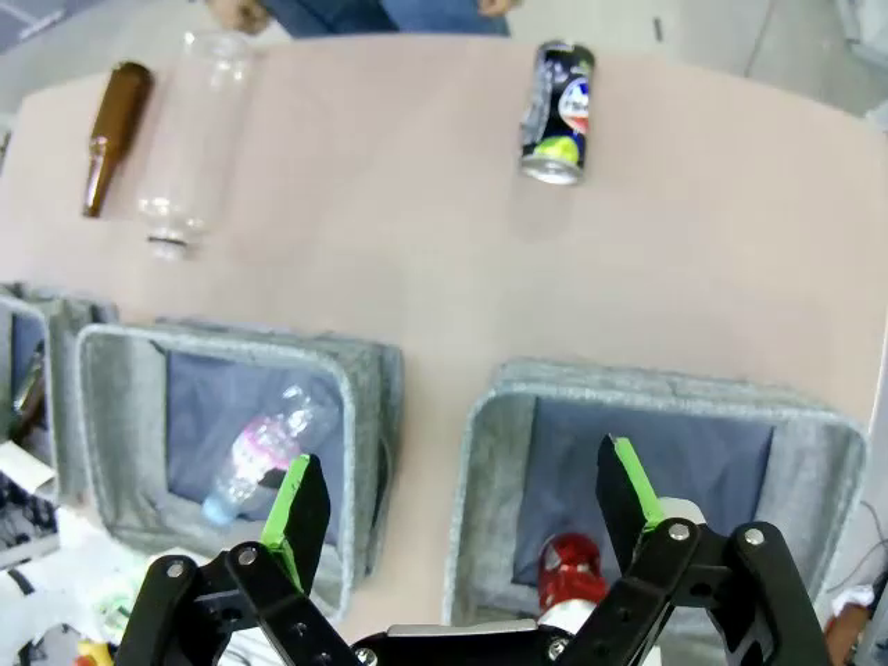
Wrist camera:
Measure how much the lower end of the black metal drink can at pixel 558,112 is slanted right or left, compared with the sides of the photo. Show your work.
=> Ends: lower 550,183; upper 564,41
Result: left by 6°
